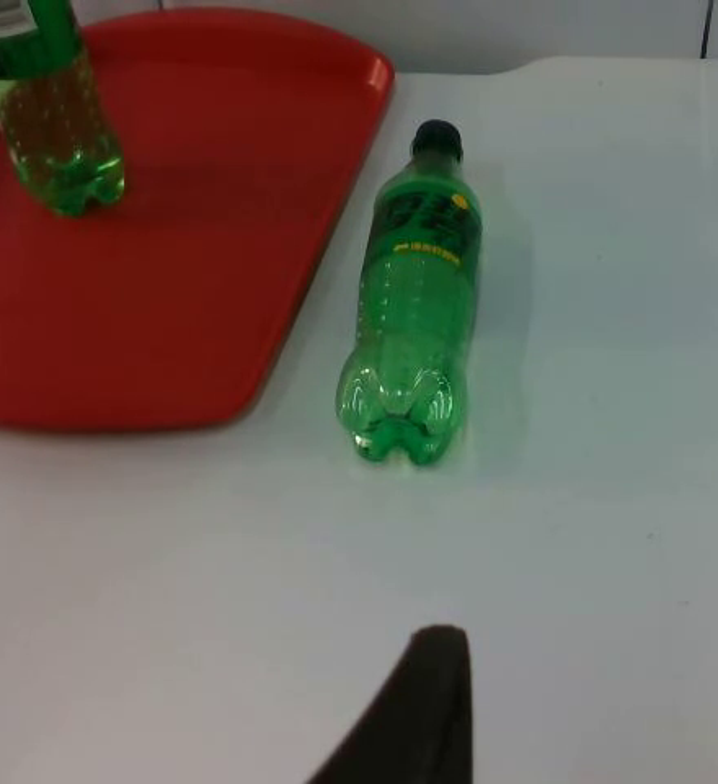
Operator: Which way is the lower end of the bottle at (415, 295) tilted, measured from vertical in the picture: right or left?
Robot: Left.
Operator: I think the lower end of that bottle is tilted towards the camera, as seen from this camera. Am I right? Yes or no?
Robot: Yes.
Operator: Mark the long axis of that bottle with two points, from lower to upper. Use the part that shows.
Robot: (389, 462) and (441, 121)
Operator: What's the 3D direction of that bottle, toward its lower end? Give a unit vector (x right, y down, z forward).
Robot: x=-0.15, y=0.82, z=-0.55
